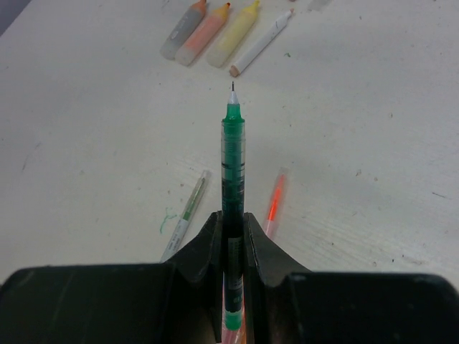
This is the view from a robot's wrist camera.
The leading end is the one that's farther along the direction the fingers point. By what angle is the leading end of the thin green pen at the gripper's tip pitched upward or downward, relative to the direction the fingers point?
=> 60 degrees up
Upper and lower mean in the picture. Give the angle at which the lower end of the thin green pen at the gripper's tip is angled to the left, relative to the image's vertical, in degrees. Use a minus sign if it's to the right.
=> 0
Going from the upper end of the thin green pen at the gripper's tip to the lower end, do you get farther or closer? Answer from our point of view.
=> Farther
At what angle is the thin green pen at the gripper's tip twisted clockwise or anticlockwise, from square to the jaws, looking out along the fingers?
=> 0 degrees
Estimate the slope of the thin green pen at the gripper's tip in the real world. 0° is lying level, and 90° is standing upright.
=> 40 degrees
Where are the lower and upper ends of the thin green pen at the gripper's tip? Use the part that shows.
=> 233,330 and 233,82
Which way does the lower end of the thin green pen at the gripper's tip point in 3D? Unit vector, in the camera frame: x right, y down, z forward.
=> (0.00, 0.95, 0.32)
